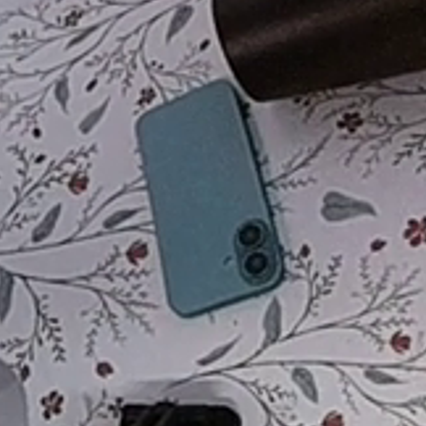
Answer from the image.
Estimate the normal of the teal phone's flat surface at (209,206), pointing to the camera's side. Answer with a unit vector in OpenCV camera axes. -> x=-0.41, y=-0.44, z=-0.80
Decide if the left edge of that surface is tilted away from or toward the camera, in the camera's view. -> Away from the camera.
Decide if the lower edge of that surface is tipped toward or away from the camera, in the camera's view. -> Toward the camera.
